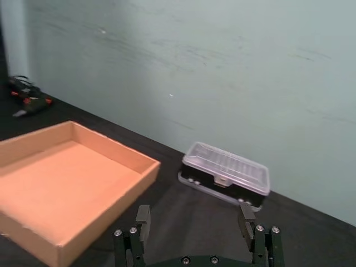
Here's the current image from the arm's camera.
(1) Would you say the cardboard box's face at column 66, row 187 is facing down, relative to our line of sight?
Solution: Nope
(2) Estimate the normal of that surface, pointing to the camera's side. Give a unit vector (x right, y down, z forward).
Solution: (0.24, -0.88, -0.41)
